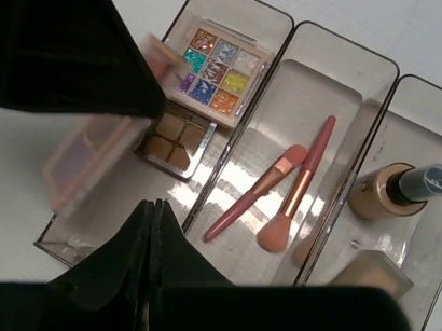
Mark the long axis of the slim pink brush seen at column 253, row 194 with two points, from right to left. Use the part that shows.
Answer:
column 303, row 147 and column 204, row 240
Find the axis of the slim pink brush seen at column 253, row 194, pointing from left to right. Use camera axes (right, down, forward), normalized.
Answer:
[0.72, -0.67, 0.16]
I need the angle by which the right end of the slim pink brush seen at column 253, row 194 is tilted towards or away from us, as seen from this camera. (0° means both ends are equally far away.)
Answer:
10 degrees away from us
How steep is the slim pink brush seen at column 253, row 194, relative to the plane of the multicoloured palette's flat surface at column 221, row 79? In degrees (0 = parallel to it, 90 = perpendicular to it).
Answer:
3 degrees
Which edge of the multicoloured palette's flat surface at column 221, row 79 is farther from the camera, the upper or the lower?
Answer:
The upper edge
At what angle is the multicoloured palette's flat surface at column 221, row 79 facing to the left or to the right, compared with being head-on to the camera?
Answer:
6 degrees to the right
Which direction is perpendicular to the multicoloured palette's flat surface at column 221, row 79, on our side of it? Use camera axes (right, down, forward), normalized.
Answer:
[0.09, -0.22, -0.97]
